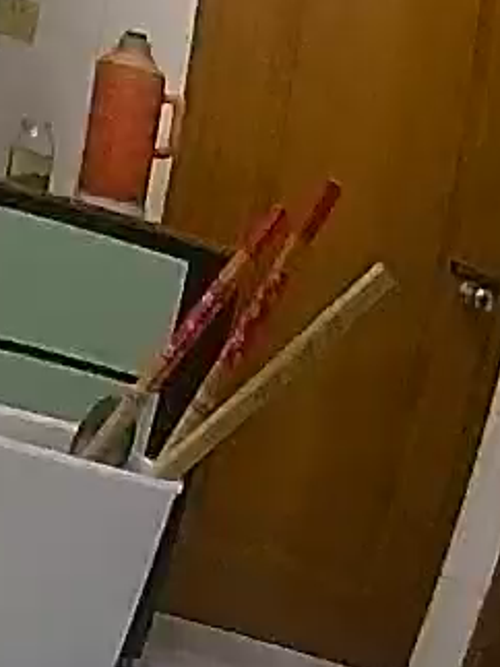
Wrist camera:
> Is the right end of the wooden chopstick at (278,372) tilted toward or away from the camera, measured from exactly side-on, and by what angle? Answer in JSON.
{"direction": "toward", "degrees": 2}
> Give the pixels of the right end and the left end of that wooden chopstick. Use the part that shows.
(391,271) and (162,474)
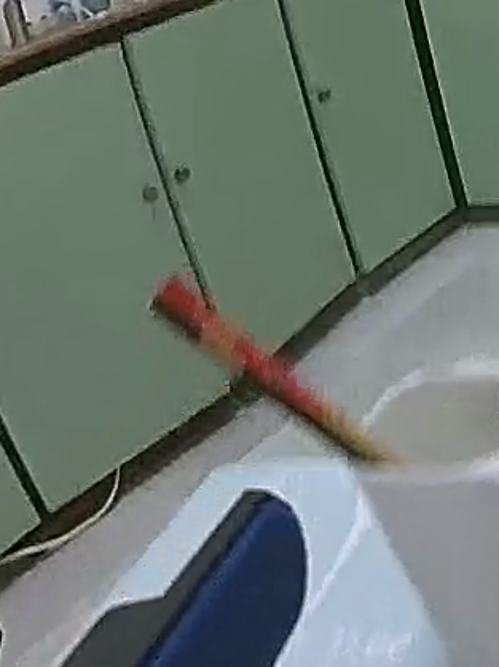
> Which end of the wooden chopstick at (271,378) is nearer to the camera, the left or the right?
the left end
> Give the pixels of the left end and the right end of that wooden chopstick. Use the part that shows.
(158,287) and (388,465)
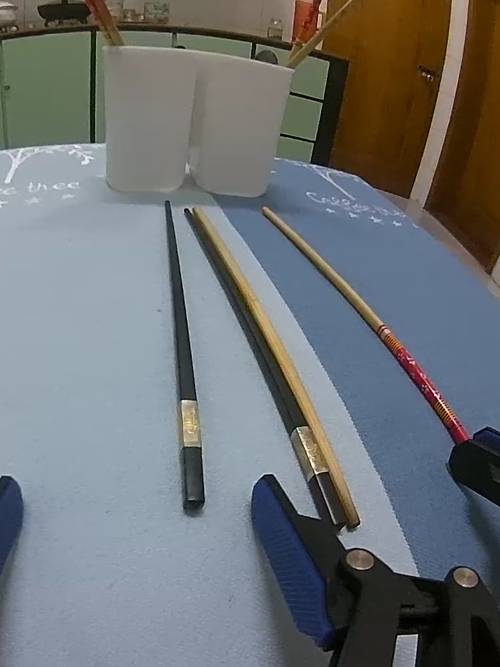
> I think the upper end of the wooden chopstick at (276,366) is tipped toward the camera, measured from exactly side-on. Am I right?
no
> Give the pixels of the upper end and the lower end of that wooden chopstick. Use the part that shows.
(191,207) and (343,532)
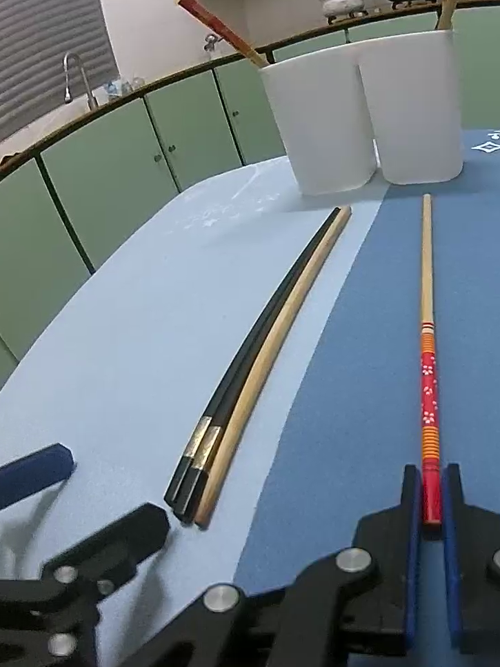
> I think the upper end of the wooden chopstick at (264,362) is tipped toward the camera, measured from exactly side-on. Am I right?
no
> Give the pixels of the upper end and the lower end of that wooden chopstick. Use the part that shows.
(348,206) and (198,525)
